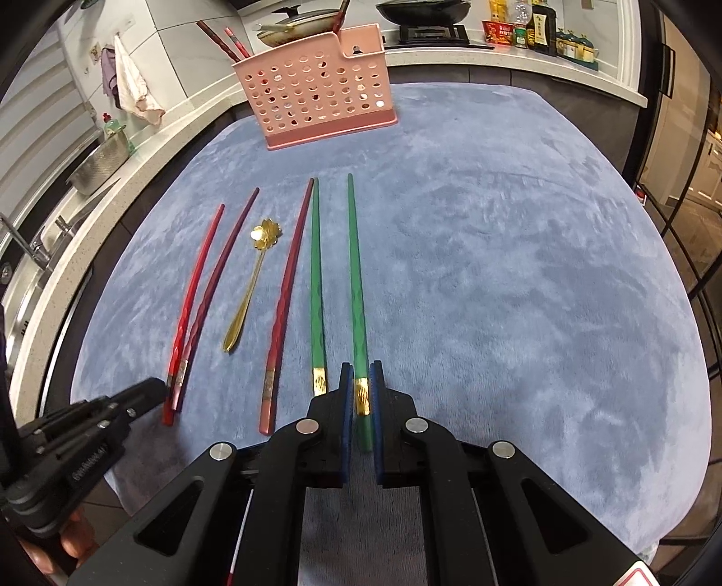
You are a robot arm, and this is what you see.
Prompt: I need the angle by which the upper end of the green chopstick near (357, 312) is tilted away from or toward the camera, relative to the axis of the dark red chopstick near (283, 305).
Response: 0 degrees.

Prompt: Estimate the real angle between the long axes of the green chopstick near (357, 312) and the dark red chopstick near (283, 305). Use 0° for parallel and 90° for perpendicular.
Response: 4 degrees.

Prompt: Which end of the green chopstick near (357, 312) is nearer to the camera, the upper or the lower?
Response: The lower end.

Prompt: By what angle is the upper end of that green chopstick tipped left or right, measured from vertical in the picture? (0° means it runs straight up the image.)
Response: Left by 3 degrees.

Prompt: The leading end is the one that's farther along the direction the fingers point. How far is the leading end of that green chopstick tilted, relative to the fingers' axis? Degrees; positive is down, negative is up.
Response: -42

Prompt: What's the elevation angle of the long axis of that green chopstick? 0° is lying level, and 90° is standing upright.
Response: 1 degree.

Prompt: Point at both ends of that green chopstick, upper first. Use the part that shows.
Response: (350, 173) and (366, 451)

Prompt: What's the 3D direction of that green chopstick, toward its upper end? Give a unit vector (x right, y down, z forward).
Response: x=-0.05, y=-0.82, z=0.58

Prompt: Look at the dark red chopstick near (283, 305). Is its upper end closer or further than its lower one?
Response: Further.

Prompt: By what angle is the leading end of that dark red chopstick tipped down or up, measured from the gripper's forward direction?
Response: Up by 42 degrees.

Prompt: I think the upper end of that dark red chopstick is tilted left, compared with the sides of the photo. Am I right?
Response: No.

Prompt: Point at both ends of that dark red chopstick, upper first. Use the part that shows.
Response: (312, 178) and (265, 434)

